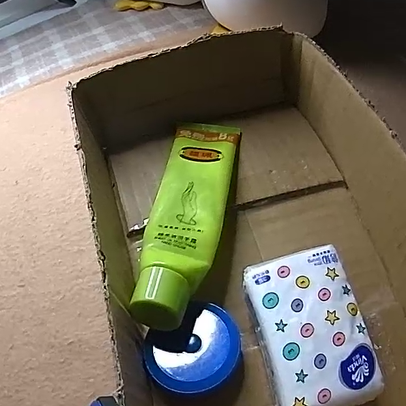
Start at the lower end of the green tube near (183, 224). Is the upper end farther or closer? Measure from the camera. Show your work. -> Ends: upper (209, 119); lower (150, 327)
Axis, lower to upper (right, down, forward): [0.18, -0.66, 0.73]
Result: Farther
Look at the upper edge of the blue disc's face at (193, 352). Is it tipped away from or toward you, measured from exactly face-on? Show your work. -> Normal (right, down, forward): [-0.07, -0.63, -0.77]
Result: Away from me
